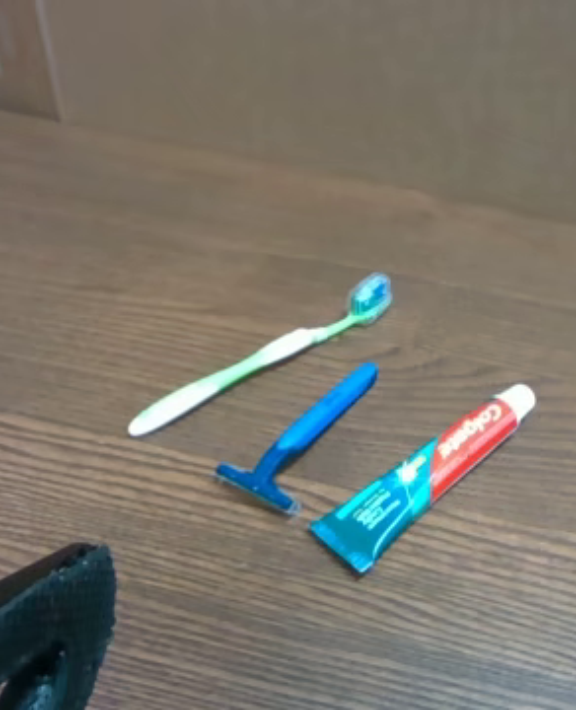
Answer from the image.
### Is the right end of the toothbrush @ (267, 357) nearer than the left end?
No

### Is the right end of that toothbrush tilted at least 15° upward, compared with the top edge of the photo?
Yes

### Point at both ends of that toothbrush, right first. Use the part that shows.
(396, 293) and (126, 428)

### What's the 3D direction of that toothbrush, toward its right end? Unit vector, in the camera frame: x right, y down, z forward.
(0.76, -0.39, 0.52)

